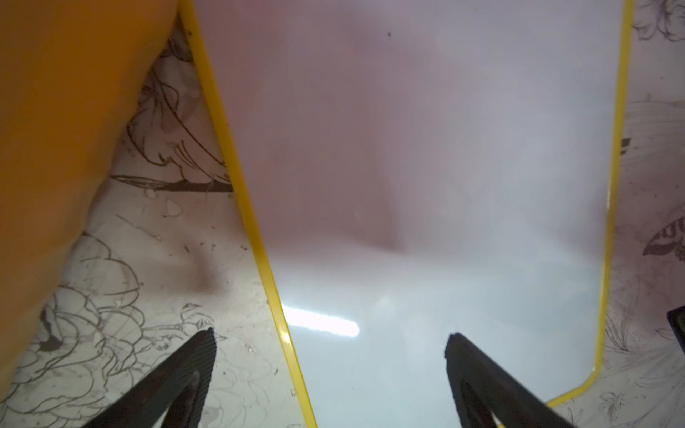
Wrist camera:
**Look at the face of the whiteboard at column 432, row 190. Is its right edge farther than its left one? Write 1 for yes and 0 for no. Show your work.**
Normal (right, down, forward): x=0.23, y=0.24, z=-0.94
Result: 1

